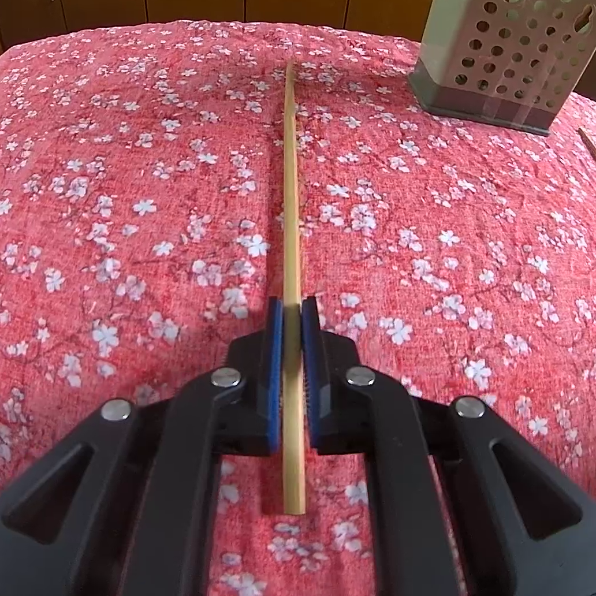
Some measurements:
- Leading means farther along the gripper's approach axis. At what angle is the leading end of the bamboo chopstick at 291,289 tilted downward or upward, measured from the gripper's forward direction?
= 37 deg up
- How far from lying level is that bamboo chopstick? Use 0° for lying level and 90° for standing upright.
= 1 deg
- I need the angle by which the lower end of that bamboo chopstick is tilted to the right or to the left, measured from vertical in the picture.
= 1 deg right
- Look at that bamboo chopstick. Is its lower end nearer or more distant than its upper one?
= Nearer
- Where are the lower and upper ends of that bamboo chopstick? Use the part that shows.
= 294,514 and 289,60
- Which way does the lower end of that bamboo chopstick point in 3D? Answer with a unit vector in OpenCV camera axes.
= (0.02, 0.90, -0.43)
